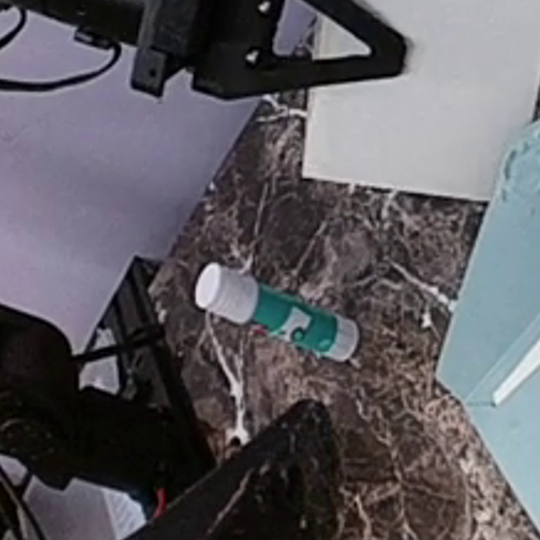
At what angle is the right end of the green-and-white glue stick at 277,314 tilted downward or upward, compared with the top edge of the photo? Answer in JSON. {"direction": "down", "degrees": 22}
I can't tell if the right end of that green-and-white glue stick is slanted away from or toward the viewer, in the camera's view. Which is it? Away
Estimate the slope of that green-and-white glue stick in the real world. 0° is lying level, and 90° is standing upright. 90 degrees
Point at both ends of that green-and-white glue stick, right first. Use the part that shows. 357,345 and 197,279
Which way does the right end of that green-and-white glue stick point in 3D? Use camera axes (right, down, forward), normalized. (0.80, 0.34, 0.49)
